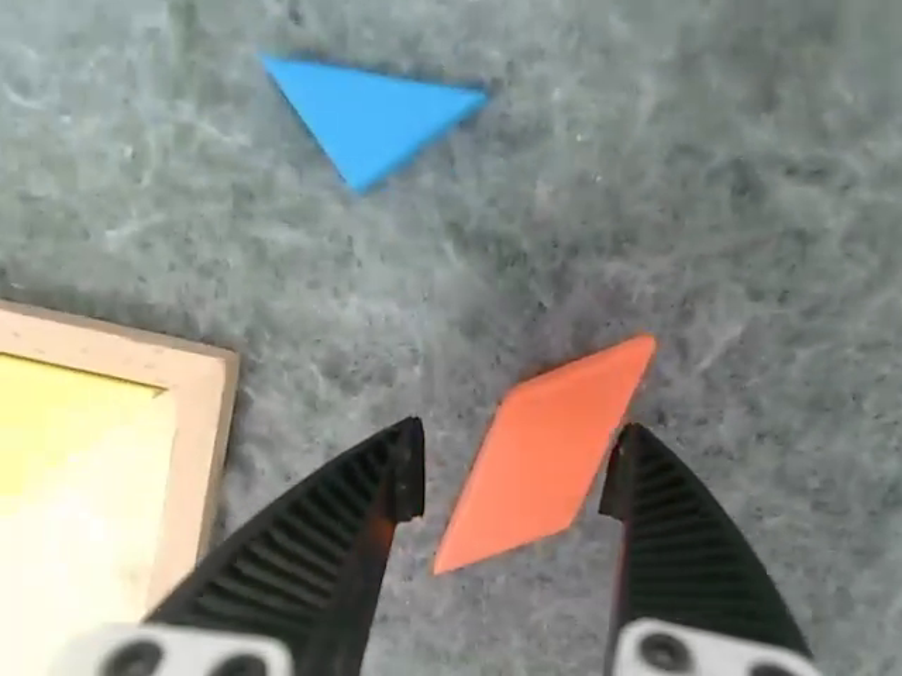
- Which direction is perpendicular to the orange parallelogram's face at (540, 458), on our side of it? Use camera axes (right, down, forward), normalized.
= x=0.00, y=0.27, z=-0.96
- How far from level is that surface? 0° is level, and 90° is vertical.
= 6 deg
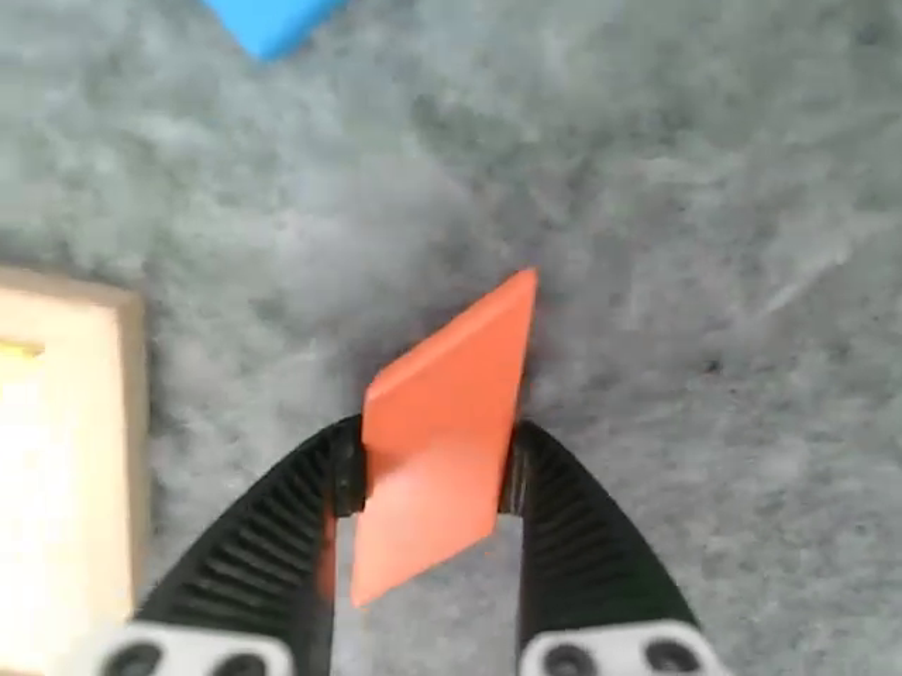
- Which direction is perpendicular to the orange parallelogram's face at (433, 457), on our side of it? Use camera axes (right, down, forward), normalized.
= x=-0.05, y=0.43, z=-0.90
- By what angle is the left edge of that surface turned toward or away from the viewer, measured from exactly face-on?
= 5 deg away
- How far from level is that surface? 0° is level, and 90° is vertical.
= 0 deg
